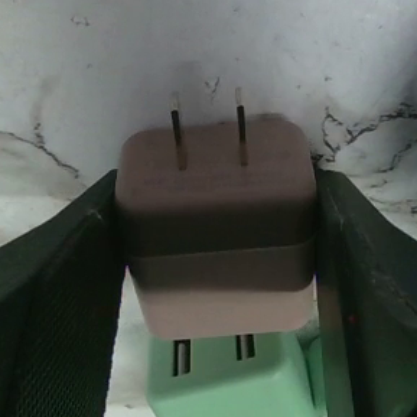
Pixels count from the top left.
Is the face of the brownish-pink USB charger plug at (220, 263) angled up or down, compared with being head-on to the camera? Down.
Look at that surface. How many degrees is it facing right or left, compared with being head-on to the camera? Right by 2°.
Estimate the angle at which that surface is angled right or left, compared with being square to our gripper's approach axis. Right by 3°.
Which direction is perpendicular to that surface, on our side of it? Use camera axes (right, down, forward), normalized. [0.01, 0.67, -0.74]
